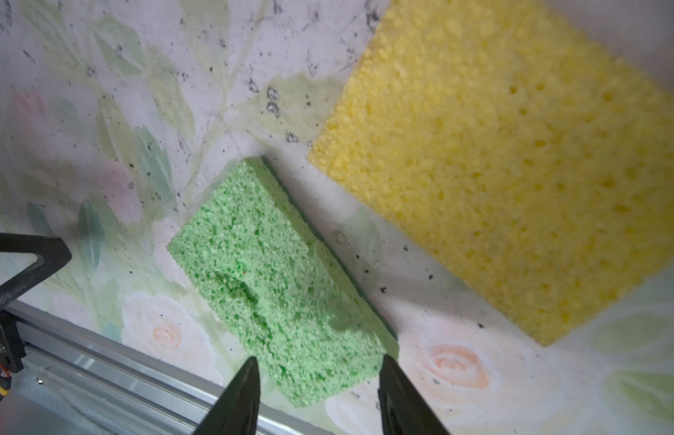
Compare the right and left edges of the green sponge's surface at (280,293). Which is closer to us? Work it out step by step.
Normal (right, down, forward): (-0.22, 0.22, -0.95)
Result: Right

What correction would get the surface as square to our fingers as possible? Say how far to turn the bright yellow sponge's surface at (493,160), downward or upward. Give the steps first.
Normal (right, down, forward): (-0.23, 0.26, -0.94)
Fingers: (-0.08, -0.41, 0.91)
Result: Turn it down by 8 degrees

